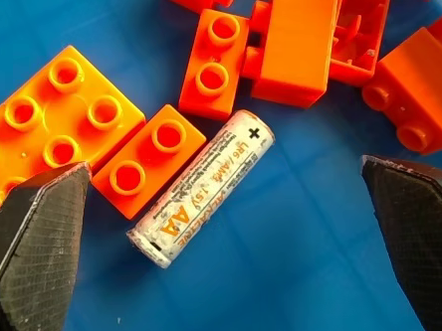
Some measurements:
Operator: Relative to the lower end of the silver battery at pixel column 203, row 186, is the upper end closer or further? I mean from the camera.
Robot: Further
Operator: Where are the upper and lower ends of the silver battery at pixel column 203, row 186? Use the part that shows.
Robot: column 259, row 119 and column 145, row 254
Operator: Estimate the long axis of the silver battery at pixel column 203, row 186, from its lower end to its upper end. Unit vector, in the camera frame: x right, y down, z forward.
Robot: (0.63, -0.75, 0.22)
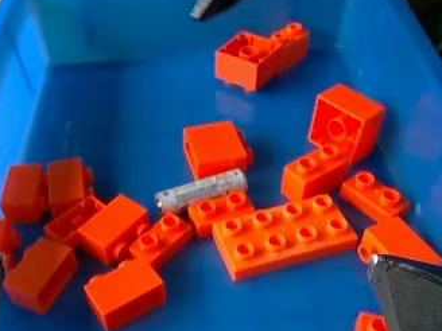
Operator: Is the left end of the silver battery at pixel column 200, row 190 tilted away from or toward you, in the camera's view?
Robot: Toward me
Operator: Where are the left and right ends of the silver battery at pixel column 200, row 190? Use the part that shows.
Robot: column 156, row 204 and column 245, row 176
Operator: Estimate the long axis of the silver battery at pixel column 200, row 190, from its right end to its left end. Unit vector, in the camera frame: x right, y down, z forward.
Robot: (-0.91, 0.28, -0.32)
